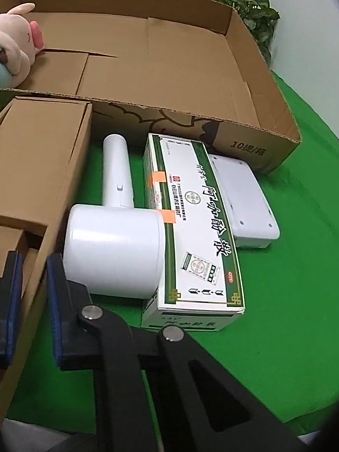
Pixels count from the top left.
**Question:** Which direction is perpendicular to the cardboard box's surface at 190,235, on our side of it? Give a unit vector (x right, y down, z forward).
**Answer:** [0.29, -0.63, -0.73]

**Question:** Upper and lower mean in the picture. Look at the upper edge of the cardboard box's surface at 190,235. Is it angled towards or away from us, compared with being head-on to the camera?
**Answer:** away

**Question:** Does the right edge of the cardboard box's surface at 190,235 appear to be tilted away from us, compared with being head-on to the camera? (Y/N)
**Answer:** Y

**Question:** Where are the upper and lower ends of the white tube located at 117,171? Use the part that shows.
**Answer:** 114,134 and 118,208

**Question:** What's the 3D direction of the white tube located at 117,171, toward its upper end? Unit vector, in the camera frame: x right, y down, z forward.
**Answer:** [-0.16, -0.72, 0.68]

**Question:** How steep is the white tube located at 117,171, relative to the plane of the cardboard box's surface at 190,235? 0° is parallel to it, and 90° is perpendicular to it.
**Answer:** 5°

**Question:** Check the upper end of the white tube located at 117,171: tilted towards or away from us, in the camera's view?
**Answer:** away

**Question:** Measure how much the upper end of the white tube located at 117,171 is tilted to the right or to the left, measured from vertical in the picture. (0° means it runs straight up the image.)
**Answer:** left by 3°

